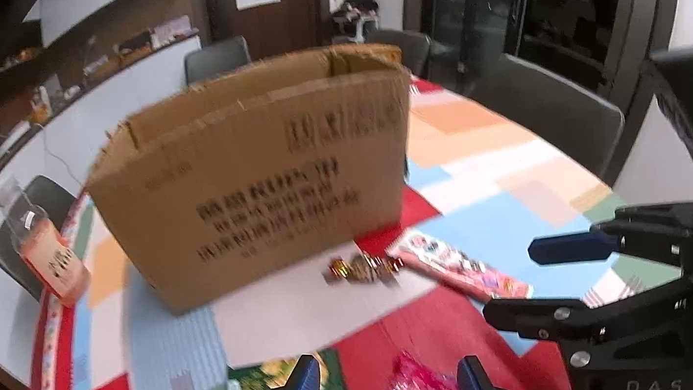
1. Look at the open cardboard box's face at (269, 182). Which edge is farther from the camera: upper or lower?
Lower
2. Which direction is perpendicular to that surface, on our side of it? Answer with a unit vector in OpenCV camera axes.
x=0.40, y=0.54, z=-0.74
